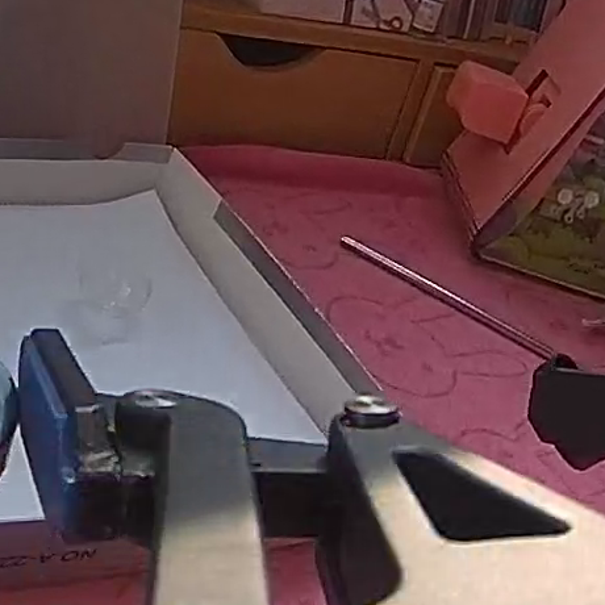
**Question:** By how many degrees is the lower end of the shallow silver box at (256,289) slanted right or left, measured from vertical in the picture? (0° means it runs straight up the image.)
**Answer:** 37° right

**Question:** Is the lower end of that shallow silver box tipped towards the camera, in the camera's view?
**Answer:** yes

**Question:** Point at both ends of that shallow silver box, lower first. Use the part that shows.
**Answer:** (350,417) and (159,162)

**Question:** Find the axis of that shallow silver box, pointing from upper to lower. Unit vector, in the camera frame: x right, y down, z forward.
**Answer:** (0.50, 0.62, -0.61)

